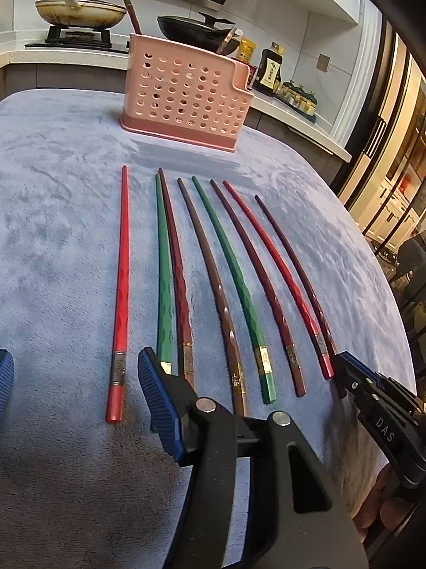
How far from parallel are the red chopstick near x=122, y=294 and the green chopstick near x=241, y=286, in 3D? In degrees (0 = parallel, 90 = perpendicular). 6°
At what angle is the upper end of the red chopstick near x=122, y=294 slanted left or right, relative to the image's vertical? right by 2°
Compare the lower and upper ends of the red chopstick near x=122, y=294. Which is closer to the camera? lower
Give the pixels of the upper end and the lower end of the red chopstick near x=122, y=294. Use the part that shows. x=123, y=165 and x=113, y=423
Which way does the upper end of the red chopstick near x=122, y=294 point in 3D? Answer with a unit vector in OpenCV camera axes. [-0.17, -0.81, 0.57]
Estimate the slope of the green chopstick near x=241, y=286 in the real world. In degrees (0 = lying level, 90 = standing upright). 1°
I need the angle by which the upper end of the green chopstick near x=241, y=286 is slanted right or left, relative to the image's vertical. left by 19°
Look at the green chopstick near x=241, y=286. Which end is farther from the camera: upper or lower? upper
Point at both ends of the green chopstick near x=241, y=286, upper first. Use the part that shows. x=192, y=176 and x=271, y=402
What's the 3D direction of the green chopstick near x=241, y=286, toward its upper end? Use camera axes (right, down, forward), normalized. [-0.26, -0.81, 0.53]
